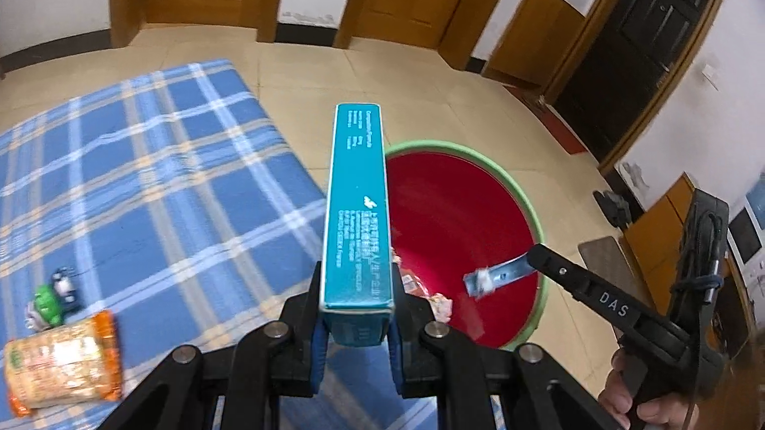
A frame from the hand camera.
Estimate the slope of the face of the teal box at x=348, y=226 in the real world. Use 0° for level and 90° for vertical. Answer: 10 degrees
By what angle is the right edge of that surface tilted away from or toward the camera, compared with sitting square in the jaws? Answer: 6 degrees away
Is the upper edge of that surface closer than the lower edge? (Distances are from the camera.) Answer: Nope
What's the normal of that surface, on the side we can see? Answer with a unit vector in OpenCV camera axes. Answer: x=0.17, y=-0.55, z=-0.82
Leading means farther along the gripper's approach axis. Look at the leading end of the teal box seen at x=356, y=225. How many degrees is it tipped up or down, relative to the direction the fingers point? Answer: 38 degrees up
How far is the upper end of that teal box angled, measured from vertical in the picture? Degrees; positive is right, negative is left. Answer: -1
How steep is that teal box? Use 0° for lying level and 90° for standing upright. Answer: 3 degrees
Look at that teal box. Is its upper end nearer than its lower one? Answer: Nope
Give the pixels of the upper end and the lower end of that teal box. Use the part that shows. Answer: x=353, y=103 and x=360, y=346
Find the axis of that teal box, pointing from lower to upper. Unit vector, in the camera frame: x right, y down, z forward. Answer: x=-0.07, y=-0.84, z=0.54
